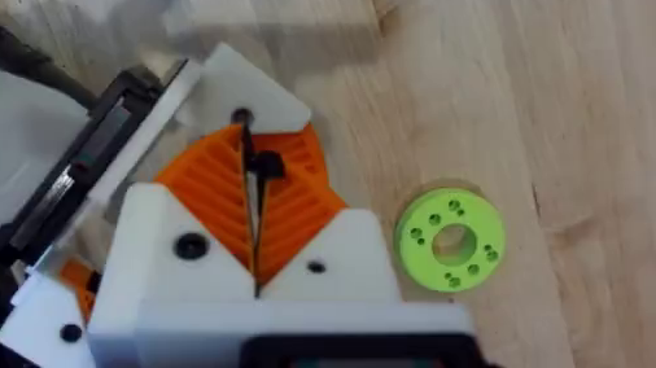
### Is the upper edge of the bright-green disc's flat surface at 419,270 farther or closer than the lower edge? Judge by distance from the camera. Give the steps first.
Normal (right, down, forward): (0.17, 0.29, -0.94)
Result: Closer

